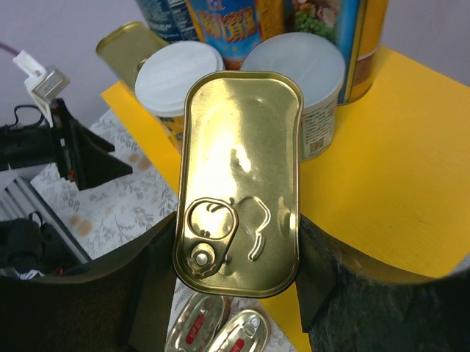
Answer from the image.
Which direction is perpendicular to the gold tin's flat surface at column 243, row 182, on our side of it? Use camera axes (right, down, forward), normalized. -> x=-0.08, y=-0.23, z=-0.97
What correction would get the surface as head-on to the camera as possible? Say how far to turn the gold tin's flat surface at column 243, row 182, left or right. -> turn it right by 3°
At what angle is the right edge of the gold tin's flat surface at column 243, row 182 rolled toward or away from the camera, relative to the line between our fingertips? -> toward by 4°
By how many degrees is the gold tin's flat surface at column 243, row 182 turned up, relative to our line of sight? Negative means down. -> 12
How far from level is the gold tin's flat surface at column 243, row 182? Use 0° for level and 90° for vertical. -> 16°
